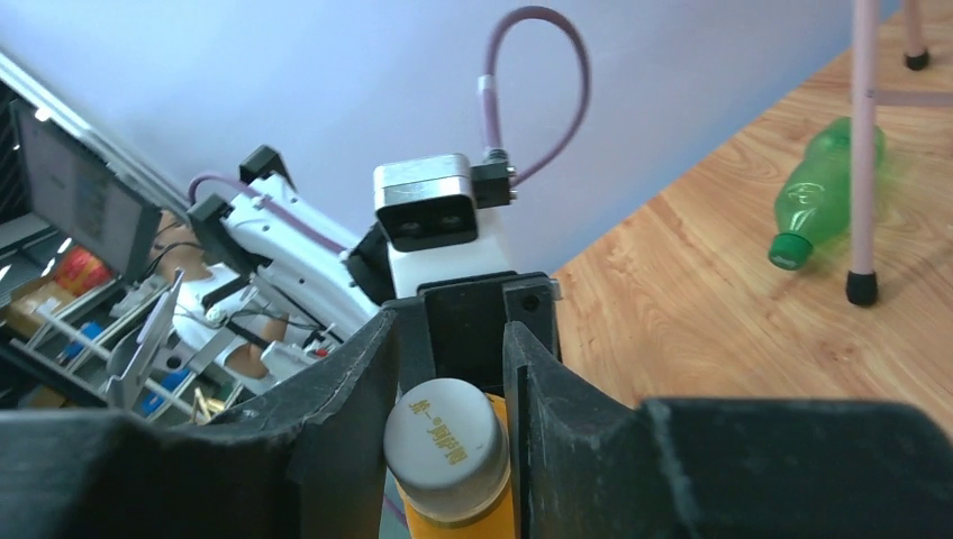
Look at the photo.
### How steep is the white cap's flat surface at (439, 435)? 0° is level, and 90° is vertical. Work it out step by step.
Normal (right, down, forward): (-0.18, -0.52, -0.83)
Up: (-0.68, -0.66, -0.32)
Result: 42 degrees

